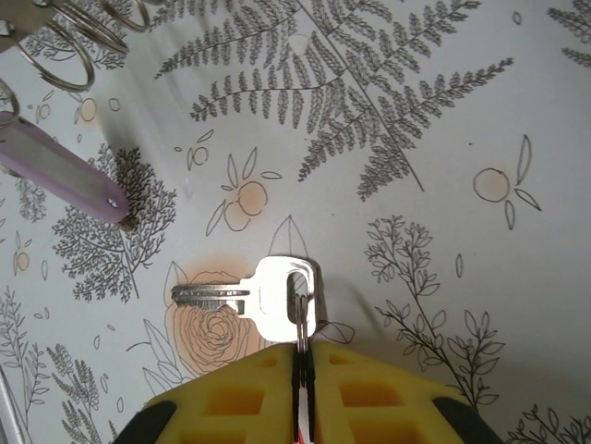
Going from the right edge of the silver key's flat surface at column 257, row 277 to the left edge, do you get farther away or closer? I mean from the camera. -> Farther away
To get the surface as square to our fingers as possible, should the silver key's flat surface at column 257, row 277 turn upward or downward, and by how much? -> Turn it downward by 28°
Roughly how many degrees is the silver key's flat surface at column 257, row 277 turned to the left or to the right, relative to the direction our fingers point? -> To the left by 25°
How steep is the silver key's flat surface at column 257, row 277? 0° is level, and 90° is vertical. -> 2°
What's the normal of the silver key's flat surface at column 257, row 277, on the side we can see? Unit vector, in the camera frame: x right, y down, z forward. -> x=-0.39, y=-0.04, z=-0.92
